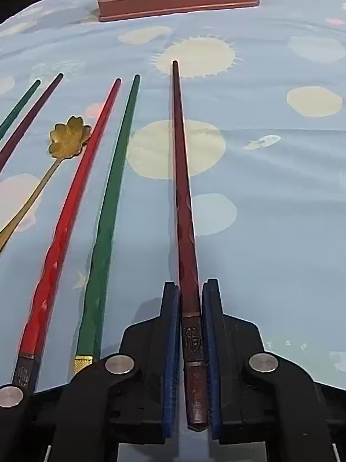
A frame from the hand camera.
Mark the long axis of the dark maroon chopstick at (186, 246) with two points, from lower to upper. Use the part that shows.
(199, 431) and (174, 61)

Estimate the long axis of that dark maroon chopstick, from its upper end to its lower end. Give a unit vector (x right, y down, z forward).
(0.03, 0.75, -0.66)

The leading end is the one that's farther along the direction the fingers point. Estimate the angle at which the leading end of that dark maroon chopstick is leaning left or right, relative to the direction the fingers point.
4 degrees left.

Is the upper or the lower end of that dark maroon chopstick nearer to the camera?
Lower.

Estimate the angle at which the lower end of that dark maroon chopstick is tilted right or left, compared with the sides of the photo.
4 degrees right.

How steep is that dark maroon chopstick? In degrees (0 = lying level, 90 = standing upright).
3 degrees.

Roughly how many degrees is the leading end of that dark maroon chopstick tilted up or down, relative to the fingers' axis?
30 degrees up.

